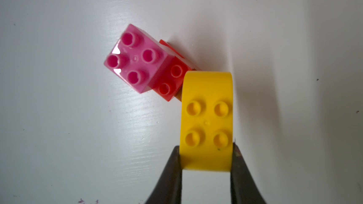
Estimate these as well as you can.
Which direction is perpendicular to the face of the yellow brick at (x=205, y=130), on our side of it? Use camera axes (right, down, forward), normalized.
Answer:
x=-0.20, y=0.04, z=-0.98
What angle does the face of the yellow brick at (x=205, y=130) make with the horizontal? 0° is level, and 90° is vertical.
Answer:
12 degrees
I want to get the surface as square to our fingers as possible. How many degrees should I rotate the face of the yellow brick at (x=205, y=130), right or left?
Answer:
Turn it 3 degrees right
